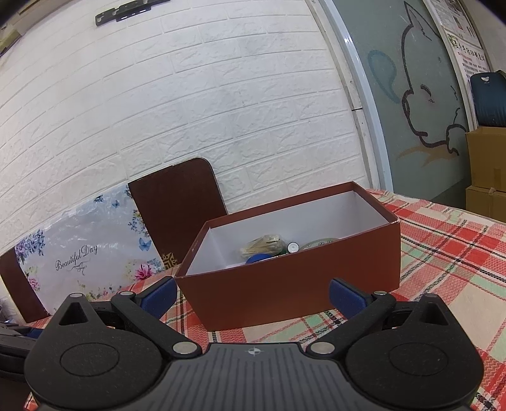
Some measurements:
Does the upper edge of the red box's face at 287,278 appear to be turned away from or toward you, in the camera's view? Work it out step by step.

Normal (right, down, forward): (-0.06, 0.36, -0.93)
Result: Toward.

